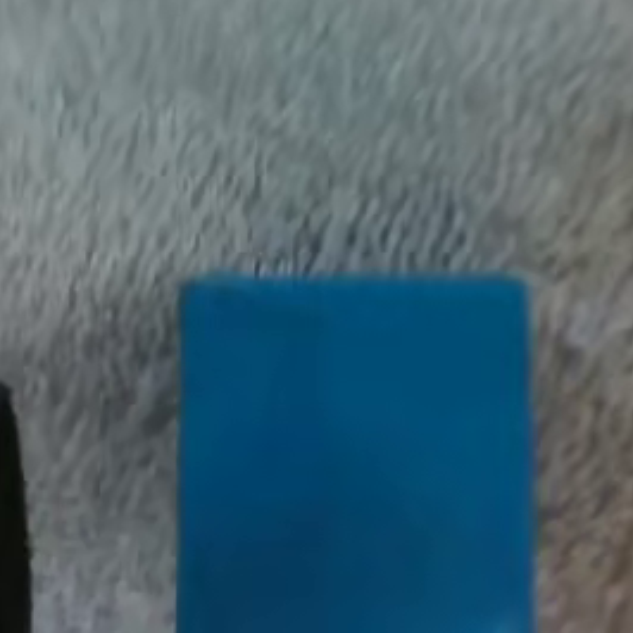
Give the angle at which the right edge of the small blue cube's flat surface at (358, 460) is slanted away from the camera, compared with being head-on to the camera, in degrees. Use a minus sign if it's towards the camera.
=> 1
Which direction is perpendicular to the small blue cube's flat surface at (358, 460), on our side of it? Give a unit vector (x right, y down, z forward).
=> (-0.01, 0.02, -1.00)
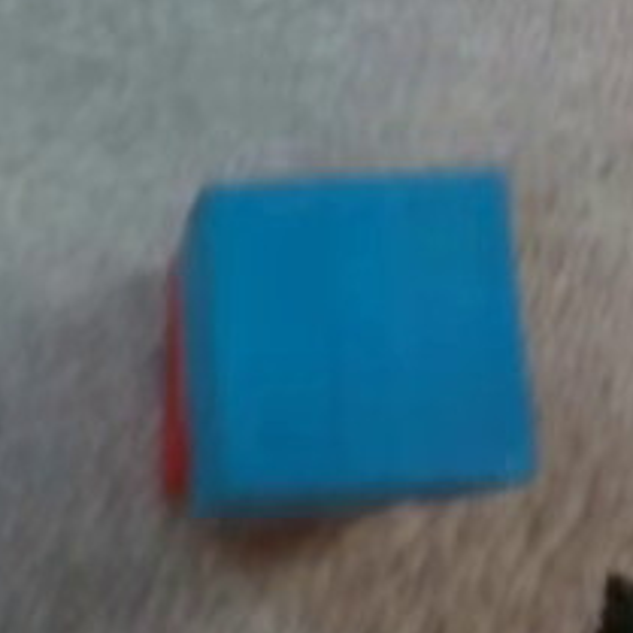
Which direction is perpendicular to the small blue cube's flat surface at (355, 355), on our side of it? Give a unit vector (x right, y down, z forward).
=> (0.19, -0.20, -0.96)
